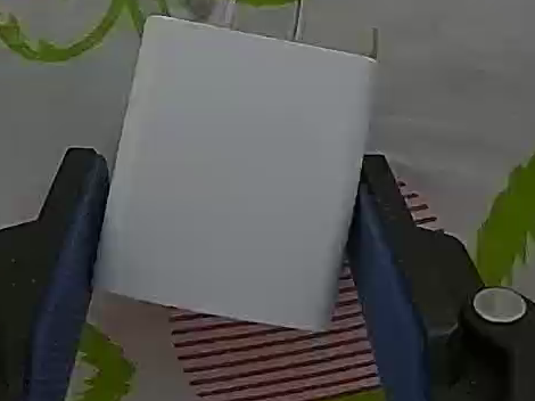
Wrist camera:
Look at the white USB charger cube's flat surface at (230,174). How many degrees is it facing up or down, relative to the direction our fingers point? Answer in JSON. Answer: {"direction": "up", "degrees": 31}
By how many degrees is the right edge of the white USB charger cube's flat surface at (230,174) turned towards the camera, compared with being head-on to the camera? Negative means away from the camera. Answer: -2
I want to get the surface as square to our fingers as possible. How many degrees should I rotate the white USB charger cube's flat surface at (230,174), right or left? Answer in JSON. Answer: {"turn": "none", "degrees": 0}
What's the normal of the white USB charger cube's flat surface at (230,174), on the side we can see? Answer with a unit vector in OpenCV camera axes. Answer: [0.09, 0.03, -1.00]
